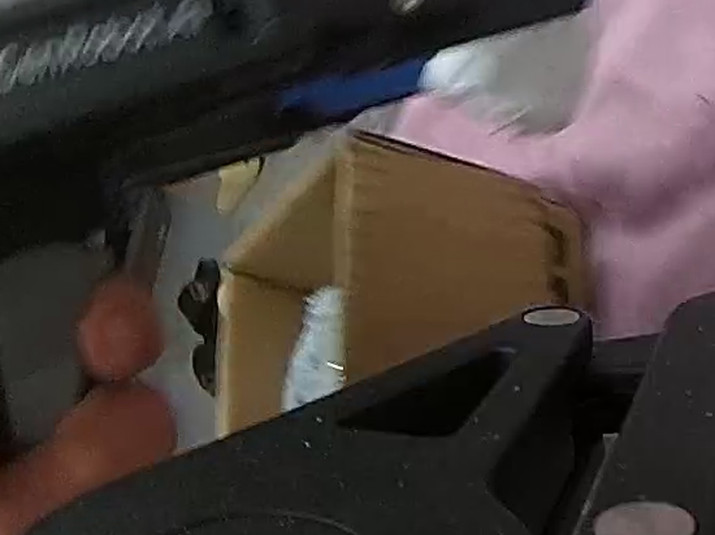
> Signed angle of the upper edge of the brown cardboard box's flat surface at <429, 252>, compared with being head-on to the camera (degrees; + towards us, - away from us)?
-21
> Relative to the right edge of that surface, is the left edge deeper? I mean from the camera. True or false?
False
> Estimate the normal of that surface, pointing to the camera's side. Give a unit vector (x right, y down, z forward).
x=0.29, y=-0.32, z=-0.90
